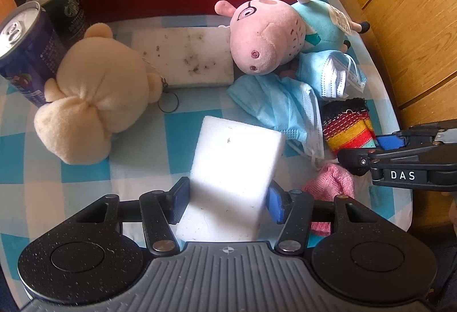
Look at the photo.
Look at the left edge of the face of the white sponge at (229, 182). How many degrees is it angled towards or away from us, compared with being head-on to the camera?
Away by 19 degrees.

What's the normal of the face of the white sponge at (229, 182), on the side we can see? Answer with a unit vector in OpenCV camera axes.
x=-0.34, y=-0.02, z=-0.94

